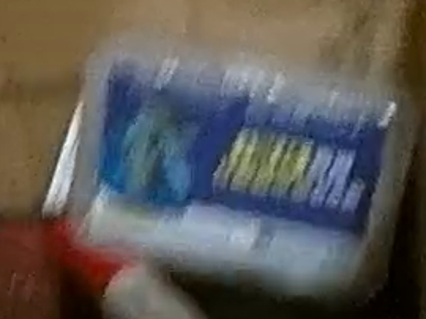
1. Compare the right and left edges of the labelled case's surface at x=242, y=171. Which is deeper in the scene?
left
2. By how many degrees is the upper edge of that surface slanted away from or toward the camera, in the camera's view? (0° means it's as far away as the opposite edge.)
16° toward
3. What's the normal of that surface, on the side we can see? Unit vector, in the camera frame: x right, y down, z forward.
[-0.21, 0.26, -0.94]
